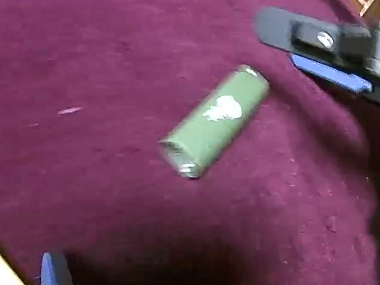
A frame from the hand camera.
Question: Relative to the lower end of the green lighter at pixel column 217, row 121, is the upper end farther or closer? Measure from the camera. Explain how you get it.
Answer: Ends: upper column 259, row 72; lower column 172, row 168
Axis, lower to upper (right, down, forward): (0.57, -0.57, 0.60)
Result: farther

